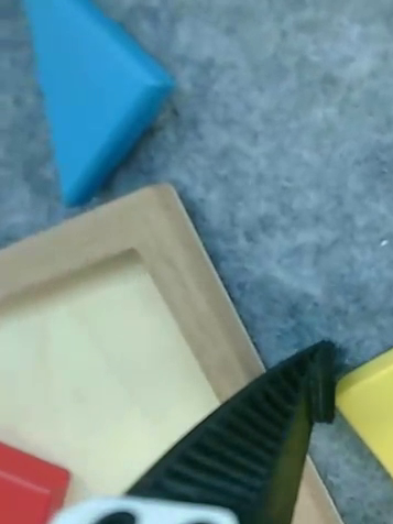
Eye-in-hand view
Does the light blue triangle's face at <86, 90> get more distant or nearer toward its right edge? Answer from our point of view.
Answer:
Nearer.
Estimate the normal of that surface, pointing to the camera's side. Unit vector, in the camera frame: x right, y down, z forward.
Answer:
x=-0.44, y=0.28, z=-0.85
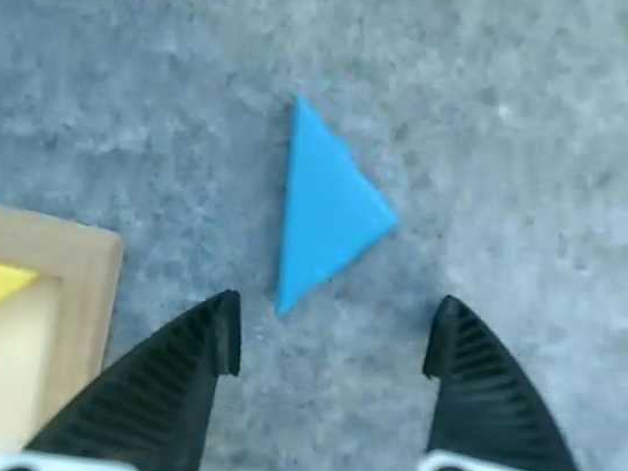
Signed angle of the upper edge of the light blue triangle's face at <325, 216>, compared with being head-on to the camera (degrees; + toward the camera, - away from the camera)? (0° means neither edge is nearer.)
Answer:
7
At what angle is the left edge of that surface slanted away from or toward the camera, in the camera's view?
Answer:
Toward the camera by 3°.
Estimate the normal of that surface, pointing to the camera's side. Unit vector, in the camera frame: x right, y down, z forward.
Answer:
x=0.04, y=0.16, z=-0.99
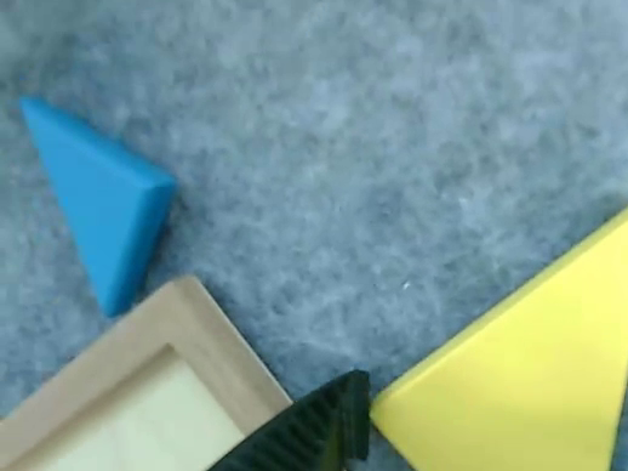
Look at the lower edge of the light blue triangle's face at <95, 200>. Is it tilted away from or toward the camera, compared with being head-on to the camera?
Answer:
Away from the camera.
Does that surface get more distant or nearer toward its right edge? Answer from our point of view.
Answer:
Nearer.
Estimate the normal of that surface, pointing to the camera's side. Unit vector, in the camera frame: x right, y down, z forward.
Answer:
x=-0.41, y=0.17, z=-0.90
